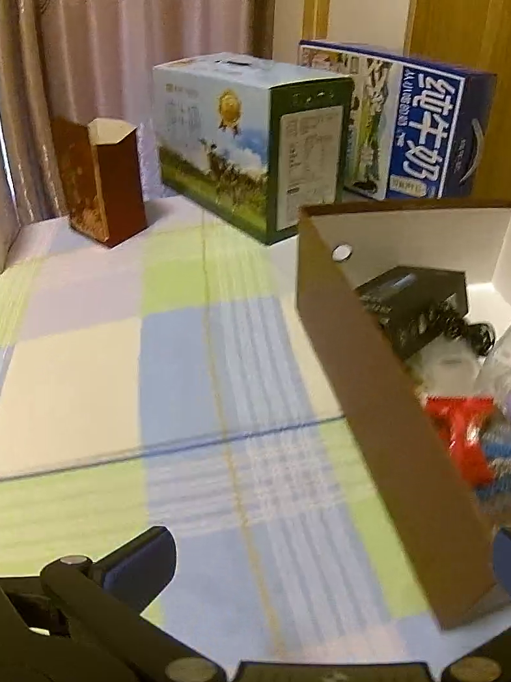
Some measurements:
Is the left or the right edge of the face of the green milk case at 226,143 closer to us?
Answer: Right
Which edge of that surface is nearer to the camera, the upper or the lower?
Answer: Upper
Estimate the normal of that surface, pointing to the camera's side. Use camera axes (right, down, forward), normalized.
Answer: [-0.78, 0.44, -0.45]
